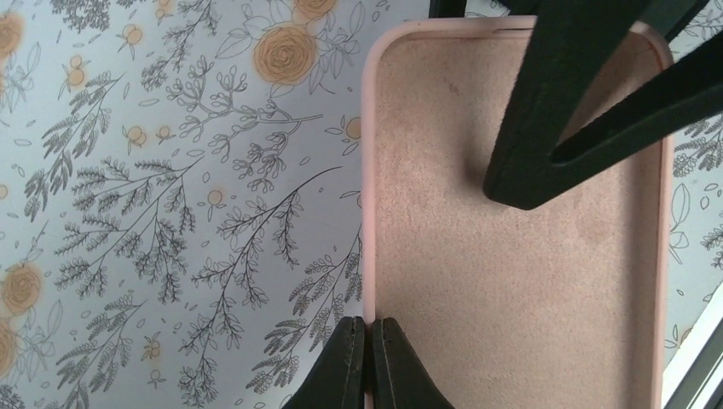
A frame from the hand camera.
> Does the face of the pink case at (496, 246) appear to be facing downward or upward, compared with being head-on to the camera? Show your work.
Normal (right, down, forward): x=0.04, y=0.10, z=-0.99
Result: downward
